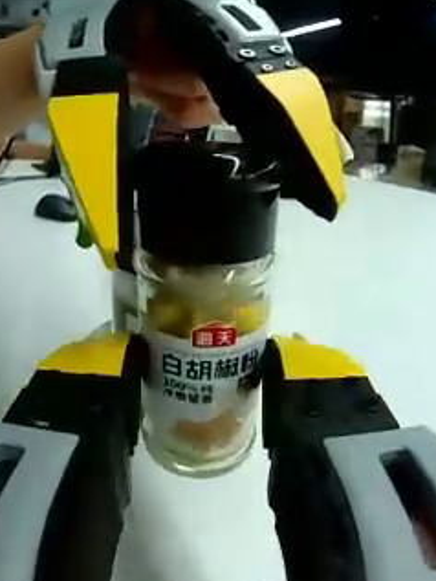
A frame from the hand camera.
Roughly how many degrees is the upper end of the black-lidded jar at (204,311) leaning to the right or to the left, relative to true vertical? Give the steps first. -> Ends: upper (209,143); lower (197,475)
Axis, lower to upper (right, down, forward): (0.04, -0.90, -0.44)
Up: (0.06, -0.90, -0.43)
Result: left by 1 degree
